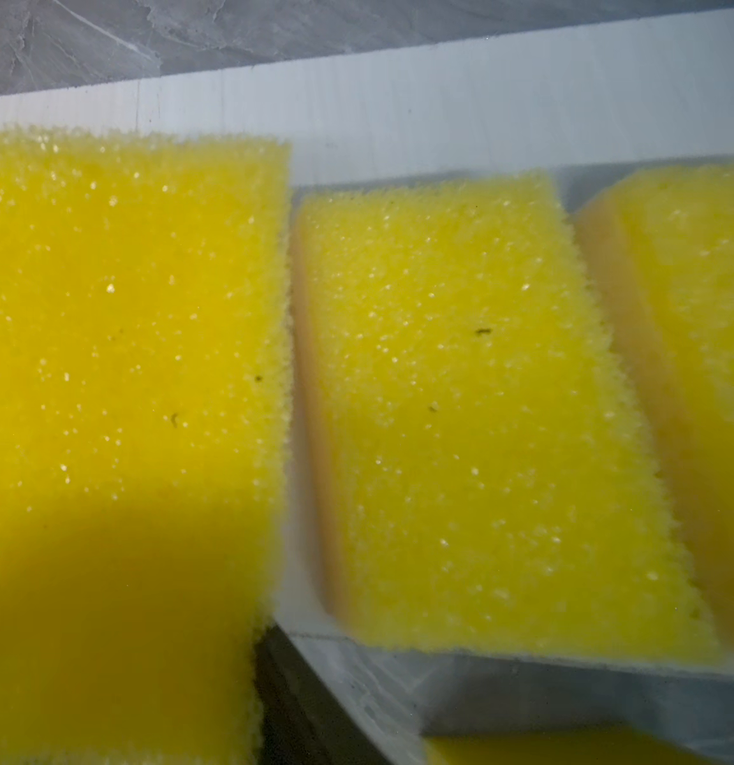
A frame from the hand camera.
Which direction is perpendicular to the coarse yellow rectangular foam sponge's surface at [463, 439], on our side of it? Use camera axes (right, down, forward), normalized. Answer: x=0.35, y=-0.26, z=-0.90
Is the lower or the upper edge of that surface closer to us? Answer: Lower.
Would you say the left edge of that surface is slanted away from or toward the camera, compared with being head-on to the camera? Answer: Toward.
